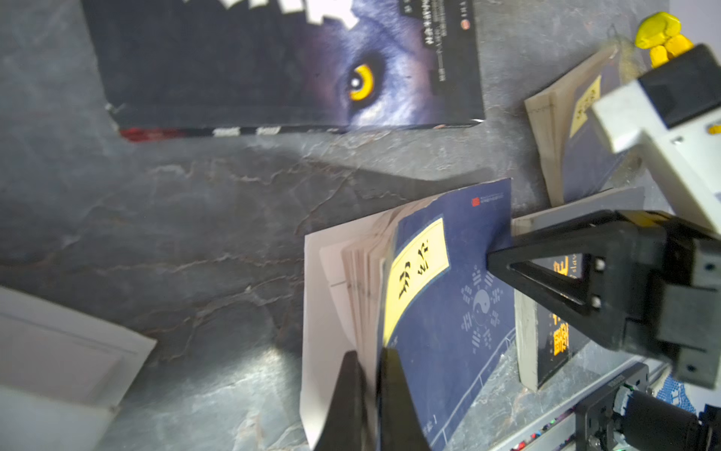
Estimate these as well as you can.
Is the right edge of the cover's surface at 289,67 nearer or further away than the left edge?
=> Further away.
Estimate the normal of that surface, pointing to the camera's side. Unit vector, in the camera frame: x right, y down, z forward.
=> (0.49, 0.05, -0.87)
